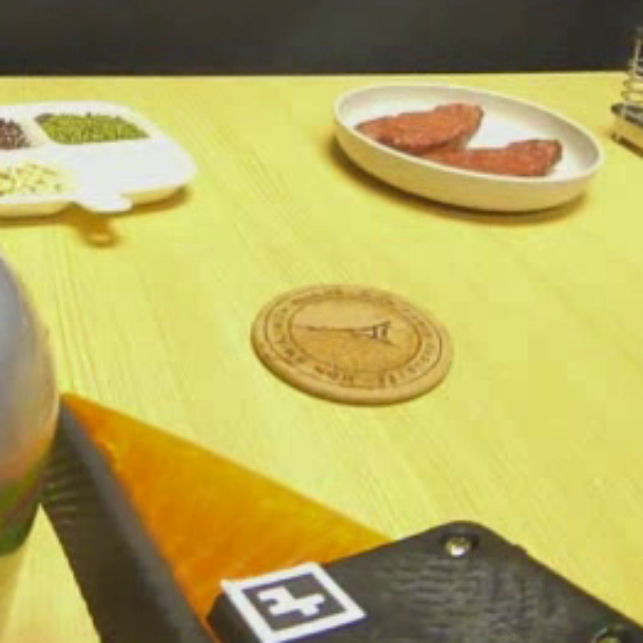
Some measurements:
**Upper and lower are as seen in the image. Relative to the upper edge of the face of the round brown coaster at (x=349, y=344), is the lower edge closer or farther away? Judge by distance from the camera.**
closer

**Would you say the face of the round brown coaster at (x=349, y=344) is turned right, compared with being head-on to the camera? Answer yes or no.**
yes

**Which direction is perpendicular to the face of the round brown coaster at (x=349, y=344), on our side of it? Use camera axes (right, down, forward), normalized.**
x=0.15, y=-0.78, z=-0.61

